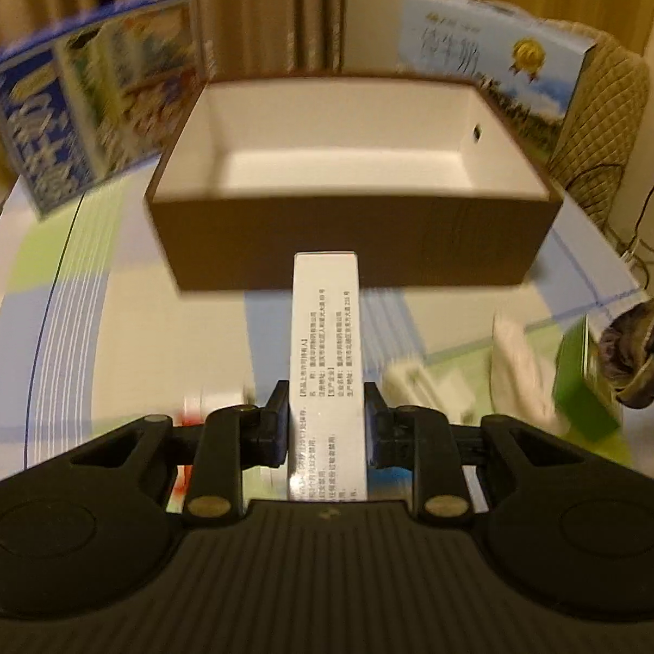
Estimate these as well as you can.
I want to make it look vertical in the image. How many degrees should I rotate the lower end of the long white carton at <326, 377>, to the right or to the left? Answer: Turn it 1° left.
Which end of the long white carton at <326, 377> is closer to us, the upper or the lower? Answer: Lower.
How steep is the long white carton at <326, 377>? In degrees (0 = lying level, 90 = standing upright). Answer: 7°.
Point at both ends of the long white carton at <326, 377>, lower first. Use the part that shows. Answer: <328, 501> and <324, 252>
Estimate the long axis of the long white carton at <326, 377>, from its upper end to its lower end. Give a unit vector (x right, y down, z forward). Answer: (0.01, 0.90, -0.43)
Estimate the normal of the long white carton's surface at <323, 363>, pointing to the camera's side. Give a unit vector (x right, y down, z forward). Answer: (0.00, -0.43, -0.90)
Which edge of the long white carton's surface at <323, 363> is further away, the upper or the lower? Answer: Upper.
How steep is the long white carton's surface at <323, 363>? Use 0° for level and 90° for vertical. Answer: 7°.
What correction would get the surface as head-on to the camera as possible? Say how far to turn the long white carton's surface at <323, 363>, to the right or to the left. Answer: 0°.
